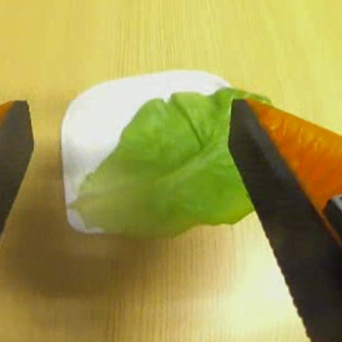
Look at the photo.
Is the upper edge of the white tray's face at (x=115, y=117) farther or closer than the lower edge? Farther
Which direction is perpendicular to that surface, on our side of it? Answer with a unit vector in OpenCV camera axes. [-0.04, -0.23, -0.97]
